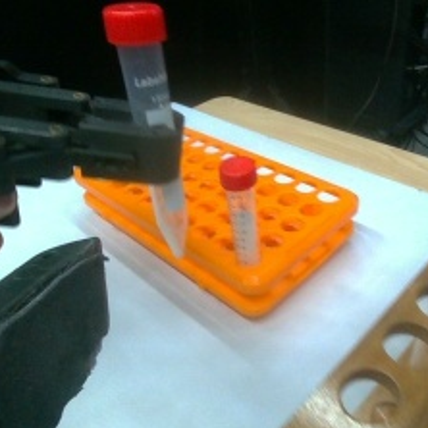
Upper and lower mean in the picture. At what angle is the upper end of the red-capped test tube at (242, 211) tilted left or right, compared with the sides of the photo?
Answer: left by 7°
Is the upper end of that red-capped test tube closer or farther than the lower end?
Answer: closer
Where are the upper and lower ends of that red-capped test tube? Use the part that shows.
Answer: (235, 156) and (249, 265)
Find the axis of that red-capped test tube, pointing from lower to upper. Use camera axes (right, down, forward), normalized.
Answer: [-0.14, -0.76, -0.64]
